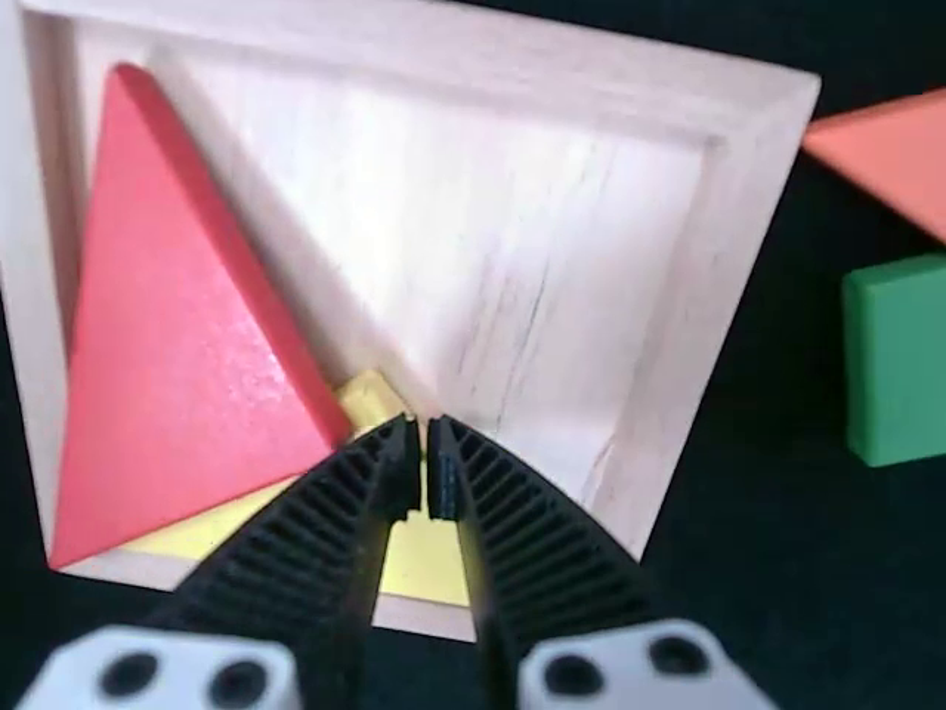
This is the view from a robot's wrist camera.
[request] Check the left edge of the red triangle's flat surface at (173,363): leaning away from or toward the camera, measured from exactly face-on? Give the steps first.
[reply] Normal (right, down, forward): (-0.09, 0.39, -0.92)
Result: away from the camera
